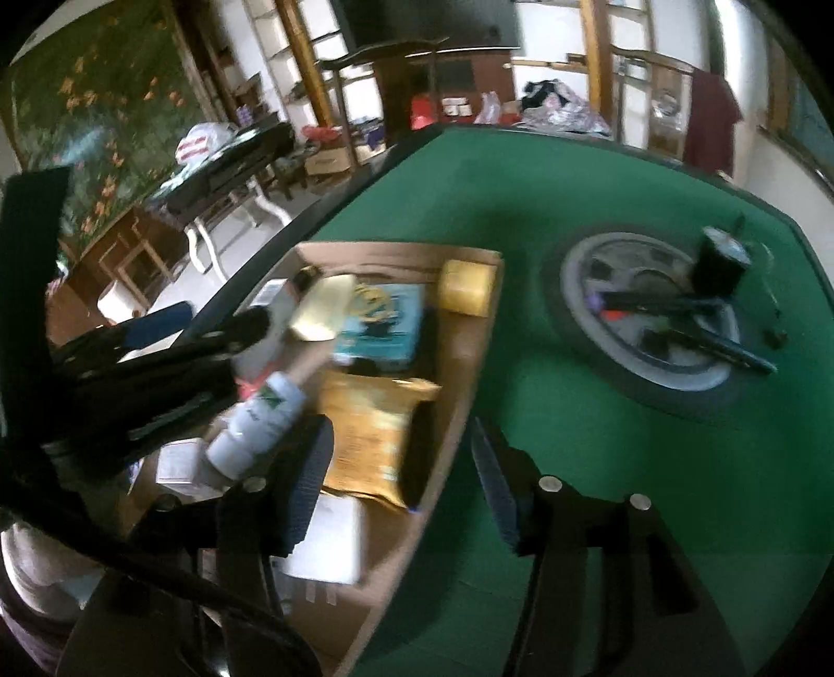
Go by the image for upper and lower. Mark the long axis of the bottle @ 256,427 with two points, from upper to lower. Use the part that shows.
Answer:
294,383 and 220,472
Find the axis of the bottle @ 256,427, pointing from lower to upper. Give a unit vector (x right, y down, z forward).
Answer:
(0.59, -0.72, 0.37)
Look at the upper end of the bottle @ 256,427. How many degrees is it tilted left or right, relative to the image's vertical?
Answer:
40° right
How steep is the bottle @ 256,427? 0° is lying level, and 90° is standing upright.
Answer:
3°
